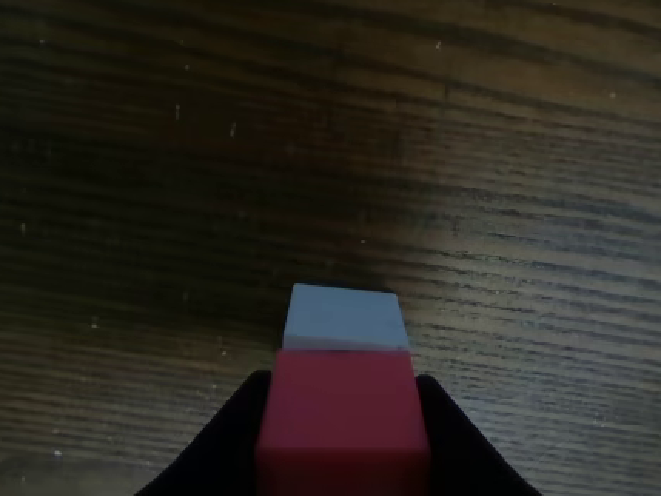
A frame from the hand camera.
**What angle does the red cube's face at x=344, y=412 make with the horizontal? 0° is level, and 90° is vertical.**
84°

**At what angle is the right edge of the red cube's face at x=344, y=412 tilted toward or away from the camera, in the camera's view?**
away from the camera by 5°

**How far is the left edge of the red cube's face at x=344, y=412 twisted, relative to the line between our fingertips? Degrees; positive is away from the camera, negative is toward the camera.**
-3

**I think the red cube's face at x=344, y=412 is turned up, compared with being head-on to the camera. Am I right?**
yes

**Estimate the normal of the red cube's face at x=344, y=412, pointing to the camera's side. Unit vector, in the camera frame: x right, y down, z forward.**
x=0.05, y=-0.91, z=-0.41

